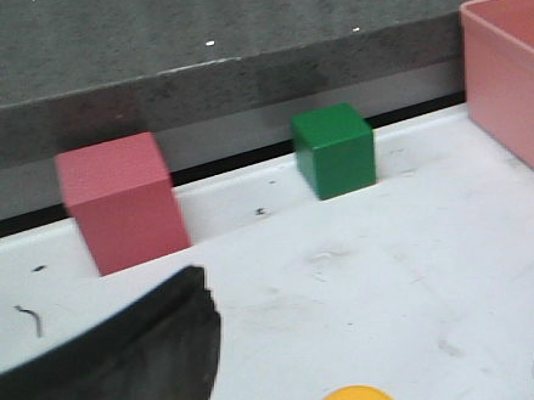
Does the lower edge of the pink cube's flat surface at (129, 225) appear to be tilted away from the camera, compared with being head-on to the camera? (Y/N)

Y

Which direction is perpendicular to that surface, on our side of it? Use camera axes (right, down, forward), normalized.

x=0.29, y=0.59, z=-0.75

